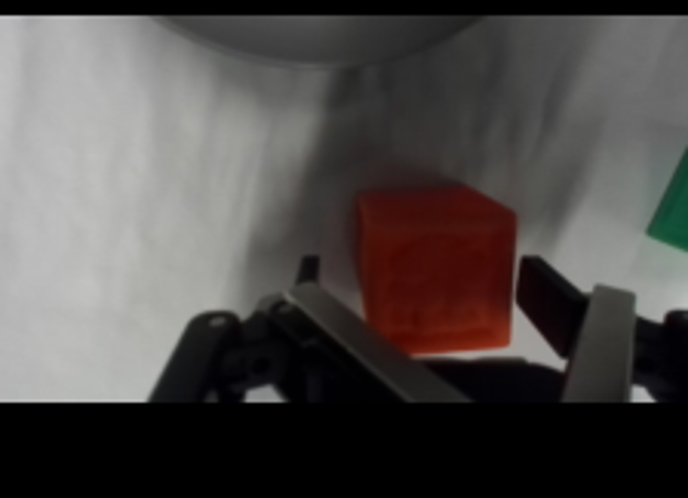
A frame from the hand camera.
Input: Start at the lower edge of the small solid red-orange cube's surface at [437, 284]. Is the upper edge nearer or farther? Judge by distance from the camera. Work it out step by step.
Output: Normal (right, down, forward): [0.01, 0.34, -0.94]
Result: Nearer.
